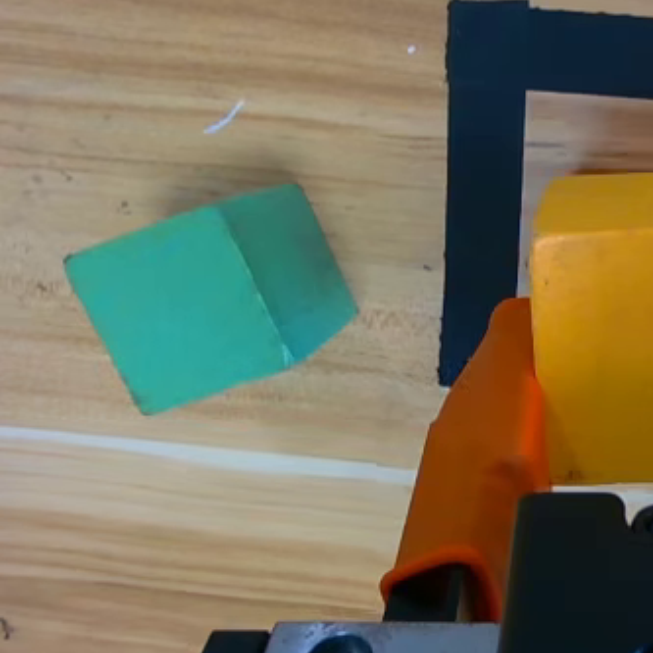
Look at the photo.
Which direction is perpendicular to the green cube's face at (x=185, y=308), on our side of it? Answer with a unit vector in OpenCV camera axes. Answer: [-0.38, 0.29, -0.88]
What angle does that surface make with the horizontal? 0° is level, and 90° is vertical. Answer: 1 deg
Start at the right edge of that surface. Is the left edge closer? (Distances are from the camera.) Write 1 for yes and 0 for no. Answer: 0
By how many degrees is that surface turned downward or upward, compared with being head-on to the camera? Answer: 18 deg down
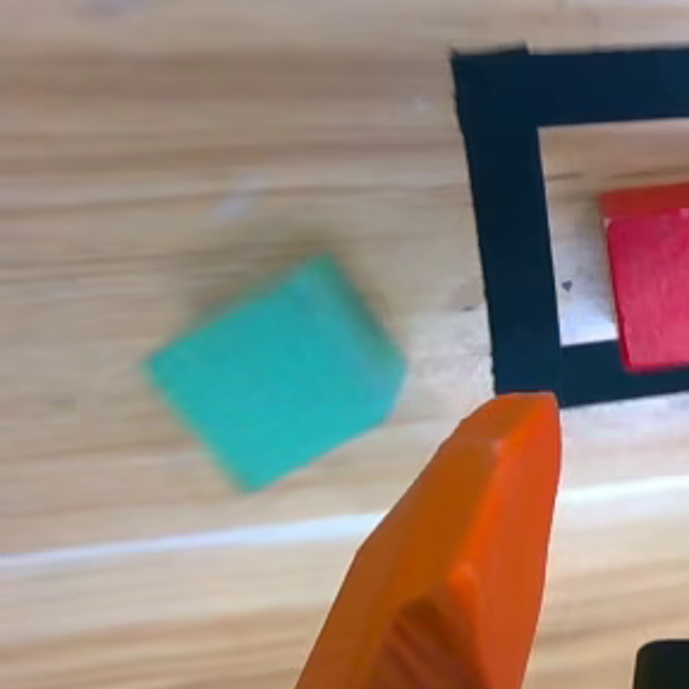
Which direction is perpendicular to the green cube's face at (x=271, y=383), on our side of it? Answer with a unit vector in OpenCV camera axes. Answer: [-0.18, 0.29, -0.94]
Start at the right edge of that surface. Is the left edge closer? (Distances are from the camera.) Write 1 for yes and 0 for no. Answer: 0
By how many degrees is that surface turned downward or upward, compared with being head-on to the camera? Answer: 20 deg down
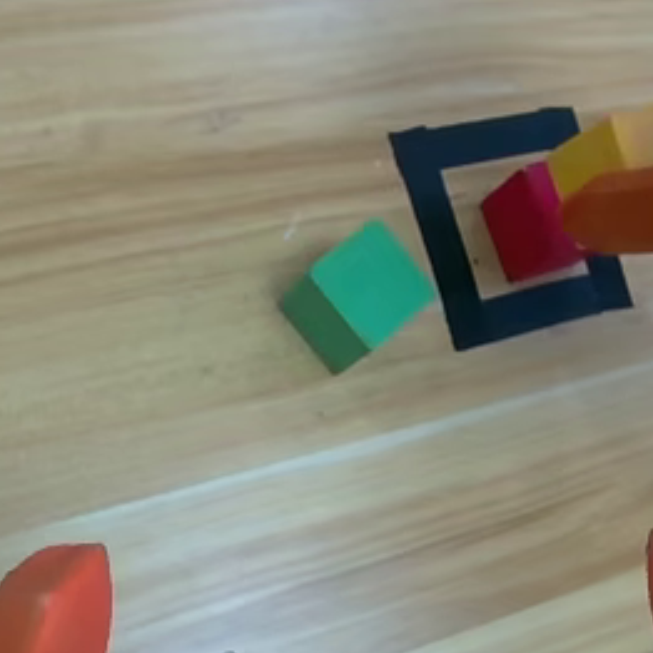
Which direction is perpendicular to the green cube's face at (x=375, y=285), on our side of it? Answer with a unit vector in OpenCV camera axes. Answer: [0.32, -0.29, -0.90]
